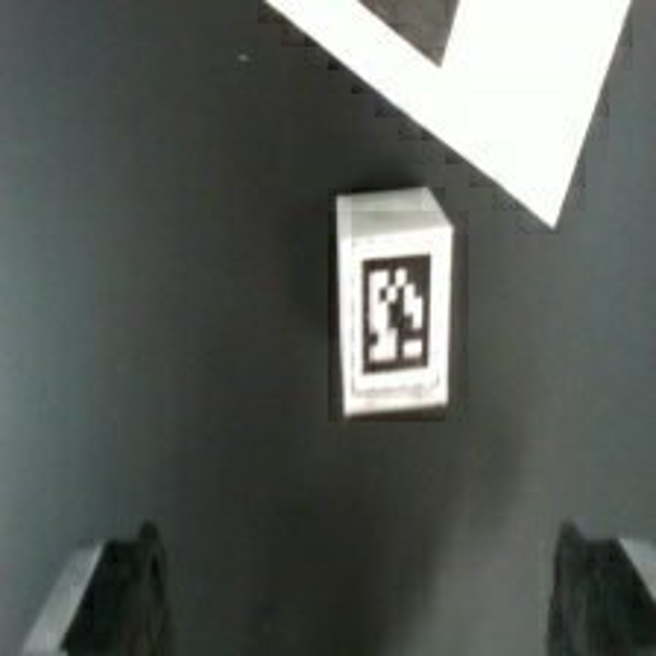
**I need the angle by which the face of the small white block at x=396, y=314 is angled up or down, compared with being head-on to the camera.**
Down by 20 deg

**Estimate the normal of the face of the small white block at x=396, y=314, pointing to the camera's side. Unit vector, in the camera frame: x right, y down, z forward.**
x=0.03, y=0.35, z=-0.94

